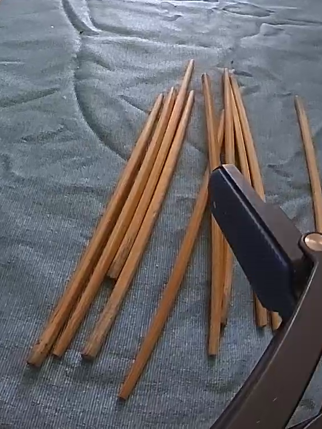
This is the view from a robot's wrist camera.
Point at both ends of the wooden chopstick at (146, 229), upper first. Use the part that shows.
(193, 91) and (86, 358)
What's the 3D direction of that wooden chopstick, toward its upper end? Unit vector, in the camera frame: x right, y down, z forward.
x=0.26, y=-0.79, z=0.55
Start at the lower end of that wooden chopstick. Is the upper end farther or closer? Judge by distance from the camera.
farther
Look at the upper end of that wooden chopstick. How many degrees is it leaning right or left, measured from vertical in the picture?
22° right
